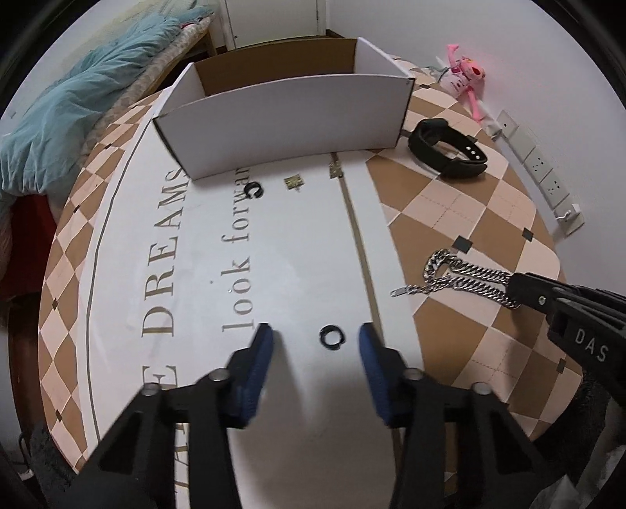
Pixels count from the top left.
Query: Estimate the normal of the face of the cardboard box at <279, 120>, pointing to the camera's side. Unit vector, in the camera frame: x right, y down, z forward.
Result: (0.18, 0.90, -0.39)
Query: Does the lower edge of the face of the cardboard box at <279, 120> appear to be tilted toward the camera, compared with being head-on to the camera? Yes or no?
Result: no
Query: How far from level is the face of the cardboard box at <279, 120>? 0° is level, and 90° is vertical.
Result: 89 degrees
